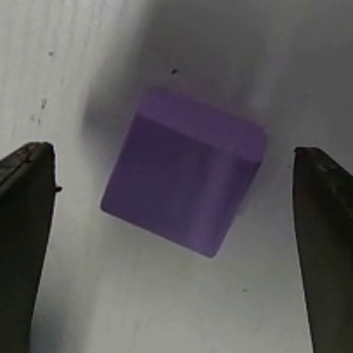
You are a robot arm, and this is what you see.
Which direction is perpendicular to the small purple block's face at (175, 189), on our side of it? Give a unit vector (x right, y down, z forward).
(-0.24, 0.56, -0.80)
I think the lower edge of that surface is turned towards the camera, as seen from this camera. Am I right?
no
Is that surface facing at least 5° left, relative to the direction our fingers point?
yes
